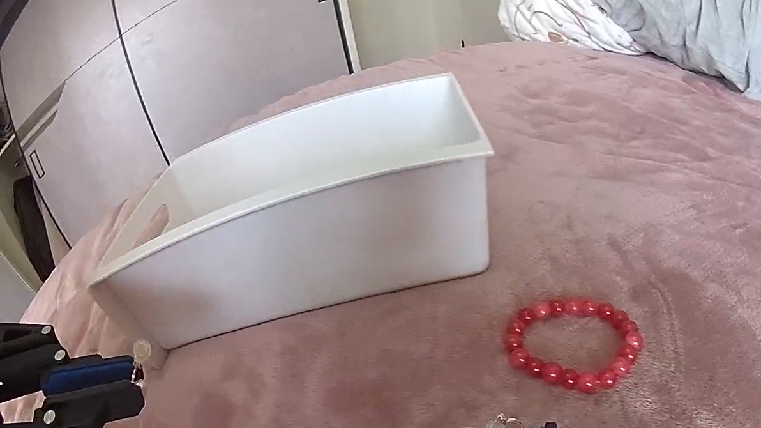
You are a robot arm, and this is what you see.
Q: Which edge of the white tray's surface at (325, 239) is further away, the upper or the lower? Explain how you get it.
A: Normal (right, down, forward): (0.03, 0.62, -0.78)
Result: The lower edge.
